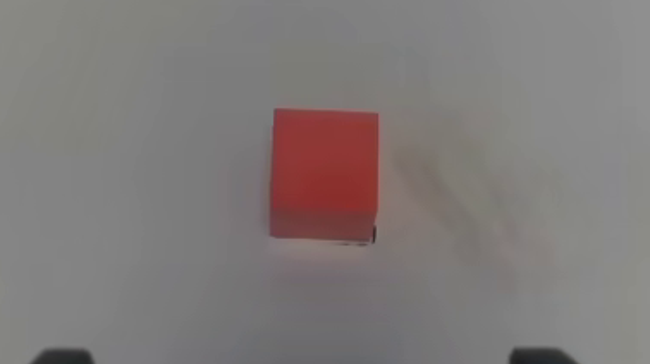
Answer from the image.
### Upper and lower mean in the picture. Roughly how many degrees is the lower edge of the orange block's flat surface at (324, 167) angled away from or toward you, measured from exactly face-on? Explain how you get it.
Normal (right, down, forward): (0.02, -0.33, -0.94)
Result: toward me by 20 deg

